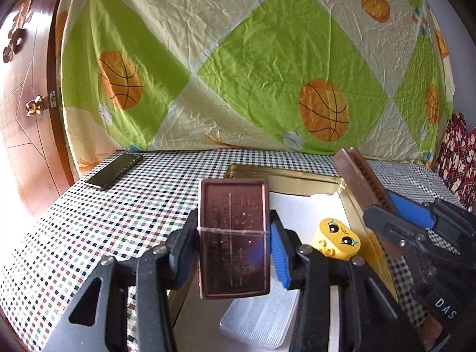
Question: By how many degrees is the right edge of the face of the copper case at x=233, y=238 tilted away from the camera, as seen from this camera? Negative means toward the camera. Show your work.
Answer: Normal (right, down, forward): (0.13, -0.27, -0.95)
Result: 6

